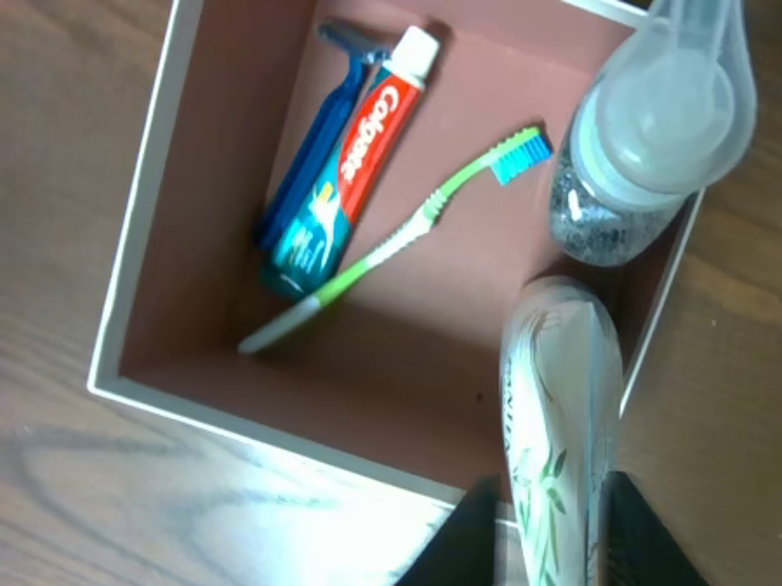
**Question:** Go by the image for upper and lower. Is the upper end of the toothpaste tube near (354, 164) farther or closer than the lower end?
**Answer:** Closer.

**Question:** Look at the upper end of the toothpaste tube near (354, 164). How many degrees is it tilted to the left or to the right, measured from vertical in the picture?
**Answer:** Right by 28 degrees.

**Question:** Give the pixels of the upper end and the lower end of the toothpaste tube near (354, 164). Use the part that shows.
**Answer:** (426, 33) and (285, 293)

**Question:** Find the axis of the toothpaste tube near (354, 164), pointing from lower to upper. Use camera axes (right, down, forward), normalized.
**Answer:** [0.47, -0.83, -0.32]

